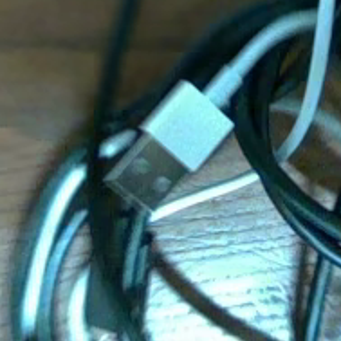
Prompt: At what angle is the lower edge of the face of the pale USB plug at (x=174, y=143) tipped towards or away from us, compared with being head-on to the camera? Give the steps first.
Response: Normal (right, down, forward): (-0.08, 0.26, -0.96)
Result: 13° away from us.

